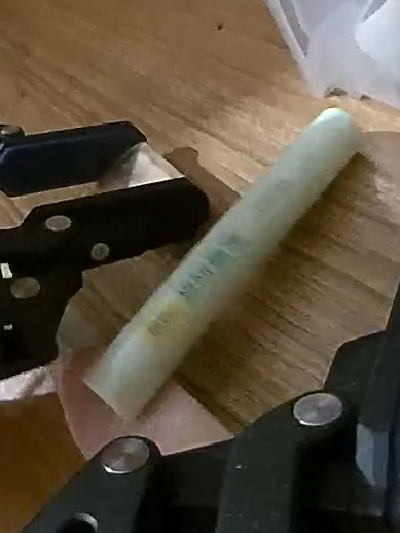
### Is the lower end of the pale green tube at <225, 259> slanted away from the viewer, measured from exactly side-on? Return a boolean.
false

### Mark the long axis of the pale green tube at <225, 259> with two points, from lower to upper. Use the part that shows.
<106, 403> and <351, 118>

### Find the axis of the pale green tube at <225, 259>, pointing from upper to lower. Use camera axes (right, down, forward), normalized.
[-0.66, 0.73, -0.18]

